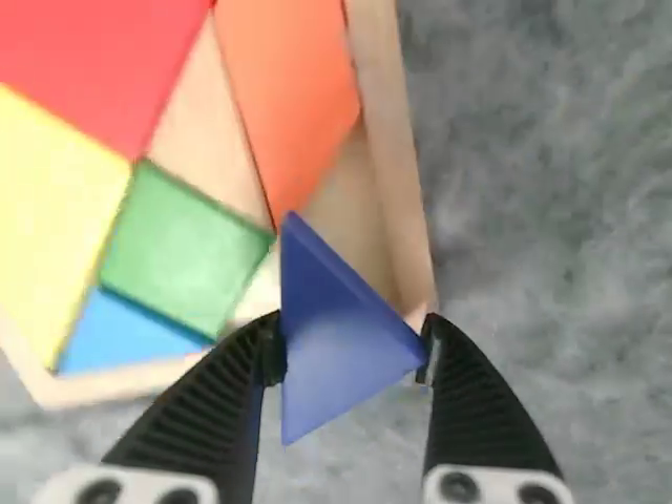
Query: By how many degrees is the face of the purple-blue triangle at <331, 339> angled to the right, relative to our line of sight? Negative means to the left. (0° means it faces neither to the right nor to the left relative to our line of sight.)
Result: -15
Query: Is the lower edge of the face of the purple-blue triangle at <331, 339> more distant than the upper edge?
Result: yep
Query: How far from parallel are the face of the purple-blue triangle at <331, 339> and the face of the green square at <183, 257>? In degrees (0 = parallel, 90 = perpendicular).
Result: 9 deg
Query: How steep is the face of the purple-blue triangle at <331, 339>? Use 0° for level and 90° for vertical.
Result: 9 deg
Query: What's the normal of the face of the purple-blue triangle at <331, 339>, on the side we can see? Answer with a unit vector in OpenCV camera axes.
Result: x=-0.20, y=0.45, z=-0.87
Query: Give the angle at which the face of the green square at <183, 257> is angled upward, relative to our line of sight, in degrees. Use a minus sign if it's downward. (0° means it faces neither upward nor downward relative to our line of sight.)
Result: -30
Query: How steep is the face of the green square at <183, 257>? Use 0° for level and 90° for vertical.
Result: 2 deg
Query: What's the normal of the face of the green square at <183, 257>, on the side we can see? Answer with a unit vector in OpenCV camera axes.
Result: x=-0.05, y=0.47, z=-0.88
